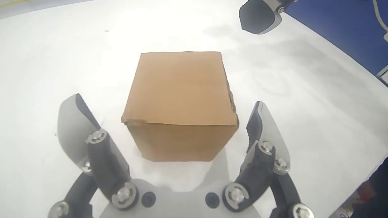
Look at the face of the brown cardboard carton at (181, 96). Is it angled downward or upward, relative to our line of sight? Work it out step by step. Normal (right, down, forward): [0.08, -0.52, -0.85]
Result: up
